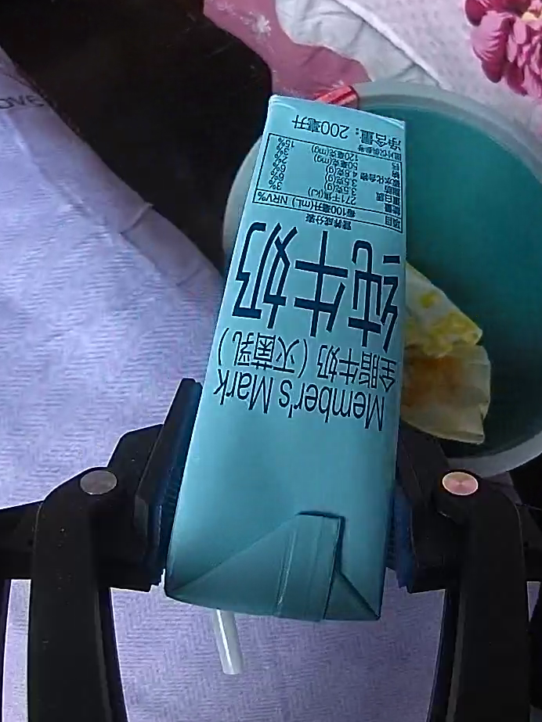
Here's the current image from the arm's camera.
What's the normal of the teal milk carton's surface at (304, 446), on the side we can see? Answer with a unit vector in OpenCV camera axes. (0.05, -0.26, -0.96)
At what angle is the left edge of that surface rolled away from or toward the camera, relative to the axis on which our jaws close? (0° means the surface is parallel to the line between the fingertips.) toward by 2°
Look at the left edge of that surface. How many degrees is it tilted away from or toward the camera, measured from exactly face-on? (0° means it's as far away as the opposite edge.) toward by 7°
